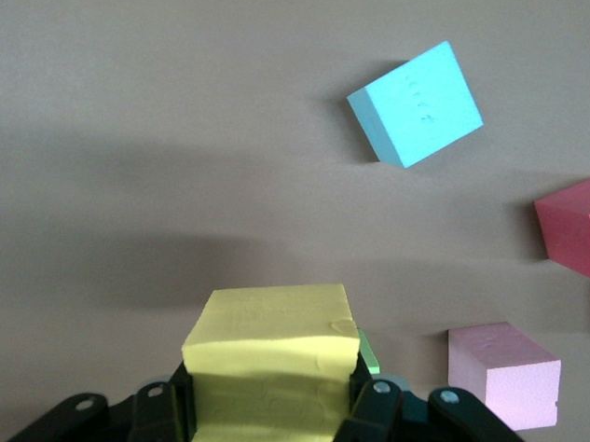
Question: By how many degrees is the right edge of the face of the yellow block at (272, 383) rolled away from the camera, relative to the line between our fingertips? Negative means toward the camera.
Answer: 3

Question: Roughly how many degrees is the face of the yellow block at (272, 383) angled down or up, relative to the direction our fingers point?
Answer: 6 degrees down

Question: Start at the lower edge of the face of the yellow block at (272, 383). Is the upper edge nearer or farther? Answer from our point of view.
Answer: nearer

